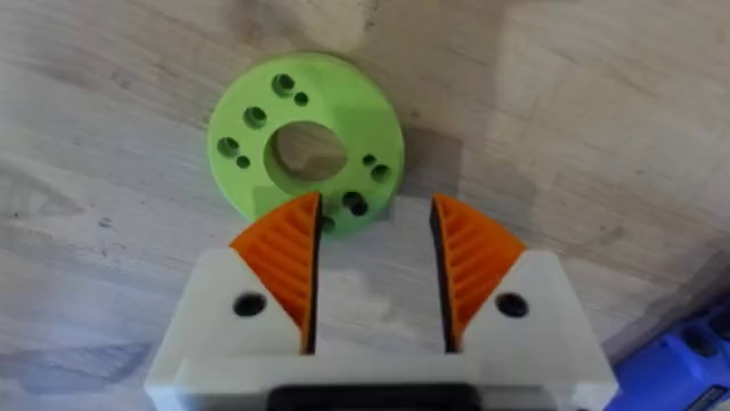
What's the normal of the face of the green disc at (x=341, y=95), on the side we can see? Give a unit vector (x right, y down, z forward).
[0.02, 0.48, -0.88]

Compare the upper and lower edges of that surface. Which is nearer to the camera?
The upper edge

